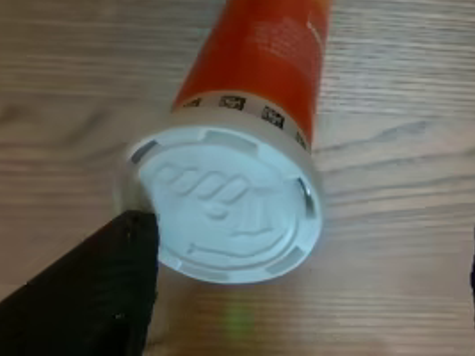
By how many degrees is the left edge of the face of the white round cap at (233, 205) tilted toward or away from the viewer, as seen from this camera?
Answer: 10° away from the viewer
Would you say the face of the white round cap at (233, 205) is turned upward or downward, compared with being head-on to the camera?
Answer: downward
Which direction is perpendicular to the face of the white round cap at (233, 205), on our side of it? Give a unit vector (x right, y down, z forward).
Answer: [-0.13, 0.66, -0.74]
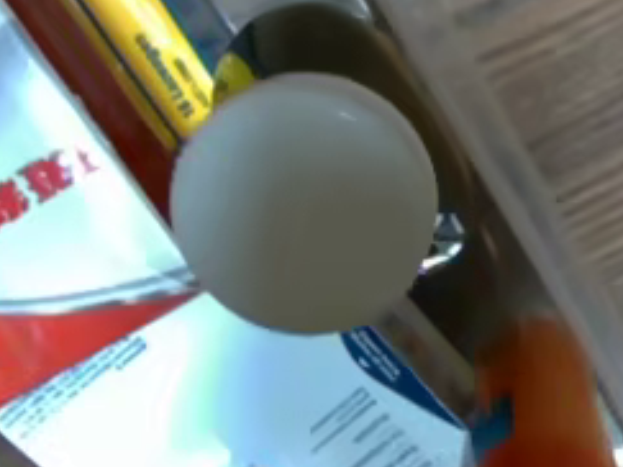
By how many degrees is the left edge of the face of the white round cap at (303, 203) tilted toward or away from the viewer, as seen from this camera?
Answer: 8° away from the viewer
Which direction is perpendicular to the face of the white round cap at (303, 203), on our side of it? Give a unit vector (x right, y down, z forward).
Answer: [-0.13, 0.25, -0.96]
